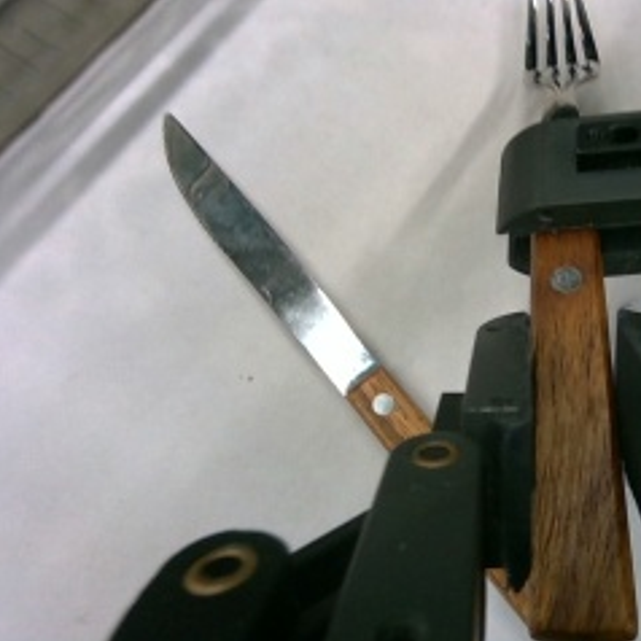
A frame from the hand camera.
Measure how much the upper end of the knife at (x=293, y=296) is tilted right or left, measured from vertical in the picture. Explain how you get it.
Ends: upper (x=154, y=124); lower (x=411, y=442)
Result: 39° left
